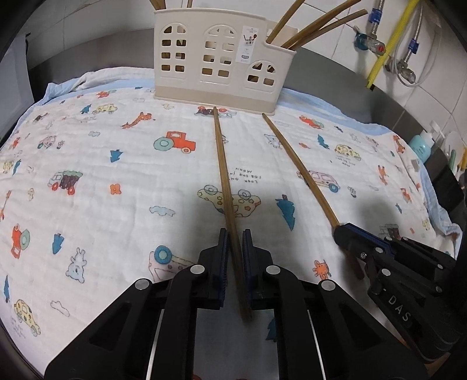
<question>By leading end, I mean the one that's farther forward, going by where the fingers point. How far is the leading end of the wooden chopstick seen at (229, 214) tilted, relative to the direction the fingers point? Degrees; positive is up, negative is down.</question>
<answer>39</answer>
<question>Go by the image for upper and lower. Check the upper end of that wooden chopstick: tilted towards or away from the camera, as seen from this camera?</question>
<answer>away from the camera</answer>
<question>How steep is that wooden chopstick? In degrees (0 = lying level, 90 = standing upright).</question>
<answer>0 degrees</answer>
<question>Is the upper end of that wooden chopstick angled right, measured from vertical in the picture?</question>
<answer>no</answer>
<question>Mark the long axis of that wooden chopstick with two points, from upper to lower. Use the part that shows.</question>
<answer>(214, 107) and (247, 321)</answer>
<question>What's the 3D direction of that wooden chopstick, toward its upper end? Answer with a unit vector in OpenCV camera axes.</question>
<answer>[-0.14, -0.81, 0.57]</answer>
